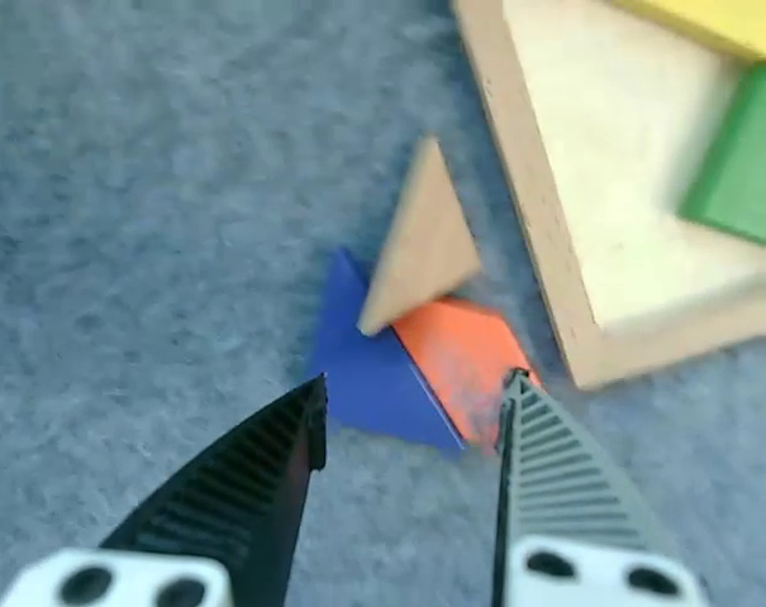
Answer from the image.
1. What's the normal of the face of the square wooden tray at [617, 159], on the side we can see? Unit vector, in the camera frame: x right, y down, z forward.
x=-0.03, y=0.29, z=-0.96
